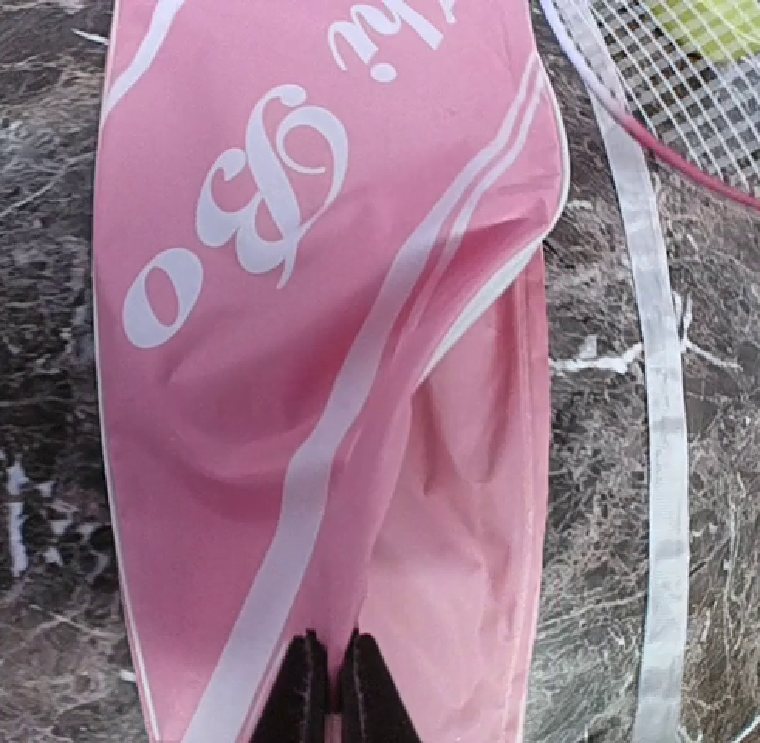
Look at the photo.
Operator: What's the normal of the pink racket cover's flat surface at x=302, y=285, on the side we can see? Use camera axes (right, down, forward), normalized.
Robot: (0.23, -0.21, -0.95)
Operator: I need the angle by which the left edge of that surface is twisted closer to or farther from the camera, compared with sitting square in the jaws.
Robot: 8 degrees closer to the camera.
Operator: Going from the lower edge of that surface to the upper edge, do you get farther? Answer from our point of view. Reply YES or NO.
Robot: YES
